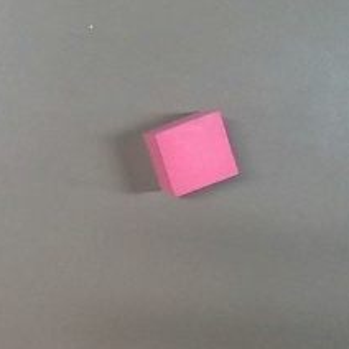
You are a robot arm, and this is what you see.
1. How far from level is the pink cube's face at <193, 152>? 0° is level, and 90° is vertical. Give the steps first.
Normal (right, down, forward): [0.20, 0.06, -0.98]
Up: [0.20, 0.08, -0.98]
Result: 1°
